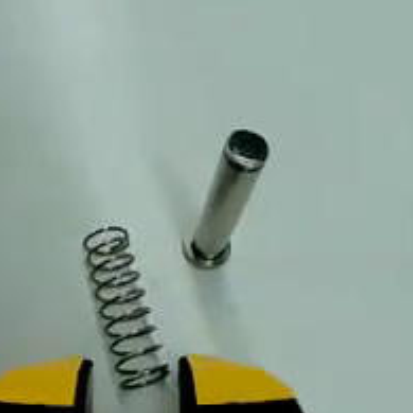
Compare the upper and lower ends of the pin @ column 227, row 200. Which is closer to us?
Upper.
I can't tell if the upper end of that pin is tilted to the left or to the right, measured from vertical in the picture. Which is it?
Right.
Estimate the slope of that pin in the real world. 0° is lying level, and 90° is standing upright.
89°.
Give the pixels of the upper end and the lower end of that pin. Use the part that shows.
column 253, row 131 and column 200, row 267
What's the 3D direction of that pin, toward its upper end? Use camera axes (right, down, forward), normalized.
[0.18, -0.53, -0.83]
